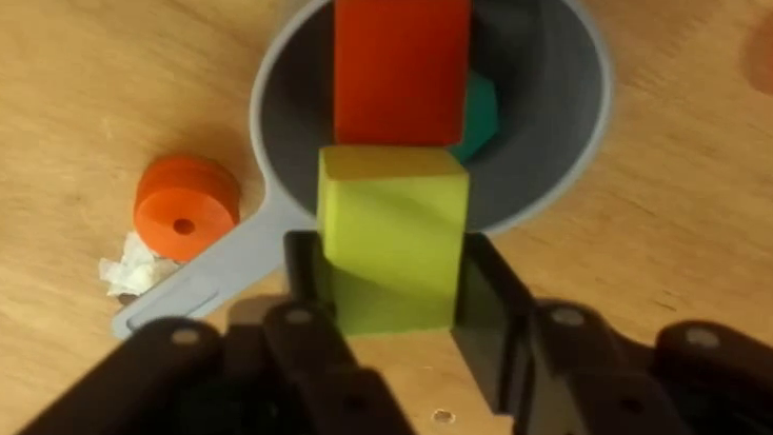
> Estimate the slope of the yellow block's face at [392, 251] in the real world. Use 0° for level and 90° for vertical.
26 deg
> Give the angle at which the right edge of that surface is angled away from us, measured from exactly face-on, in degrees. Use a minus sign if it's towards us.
16
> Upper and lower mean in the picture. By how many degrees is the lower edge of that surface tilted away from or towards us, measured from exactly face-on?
away by 20 deg
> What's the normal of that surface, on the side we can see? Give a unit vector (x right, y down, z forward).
x=0.26, y=0.29, z=-0.92
